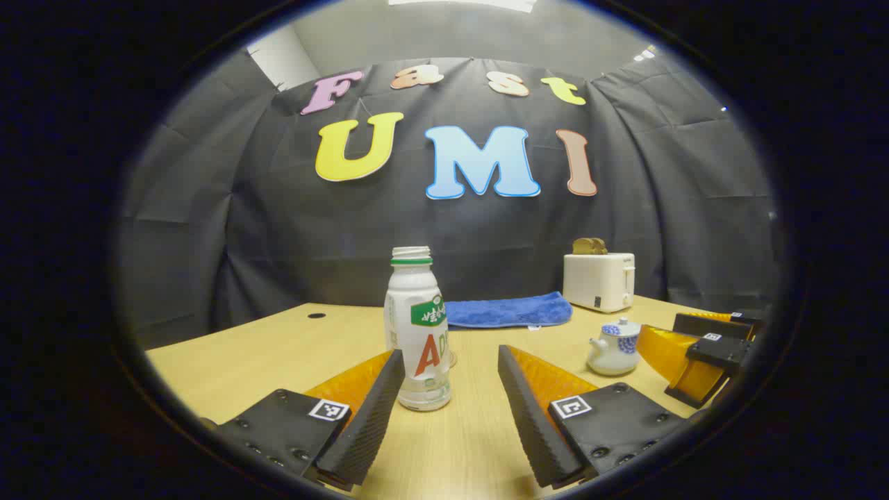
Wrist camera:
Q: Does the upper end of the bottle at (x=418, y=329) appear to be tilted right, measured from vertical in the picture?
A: No.
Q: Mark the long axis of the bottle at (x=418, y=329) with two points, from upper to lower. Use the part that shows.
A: (x=408, y=246) and (x=432, y=410)
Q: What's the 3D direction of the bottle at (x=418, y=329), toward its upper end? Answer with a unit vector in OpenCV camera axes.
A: [-0.09, -0.99, 0.06]
